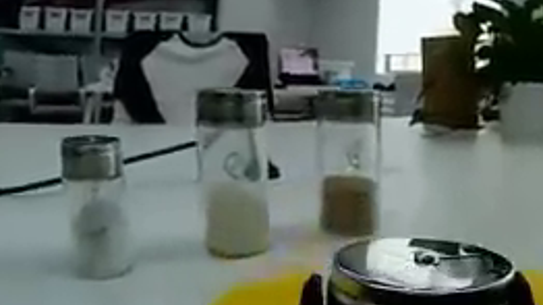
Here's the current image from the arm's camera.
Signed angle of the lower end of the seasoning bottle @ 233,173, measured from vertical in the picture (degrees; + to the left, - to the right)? -4
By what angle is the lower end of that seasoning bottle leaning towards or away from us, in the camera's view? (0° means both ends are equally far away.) 14 degrees away from us
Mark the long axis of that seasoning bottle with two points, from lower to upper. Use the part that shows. 242,255 and 230,90
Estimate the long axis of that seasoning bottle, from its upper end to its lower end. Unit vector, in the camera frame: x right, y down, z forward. (0.03, 0.98, 0.19)
